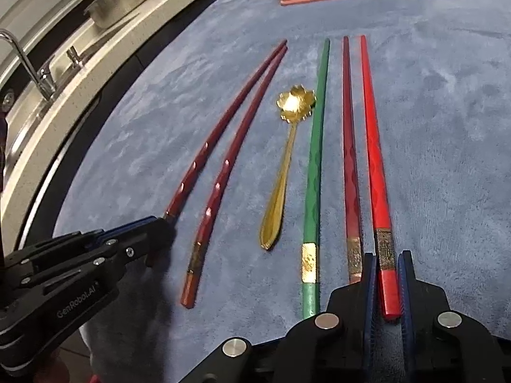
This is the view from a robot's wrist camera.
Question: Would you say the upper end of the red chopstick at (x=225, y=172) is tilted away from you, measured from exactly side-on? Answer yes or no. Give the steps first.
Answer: Ends: upper (x=286, y=45); lower (x=186, y=308)
Axis, lower to upper (right, down, forward): x=0.27, y=-0.85, z=0.45
Result: yes

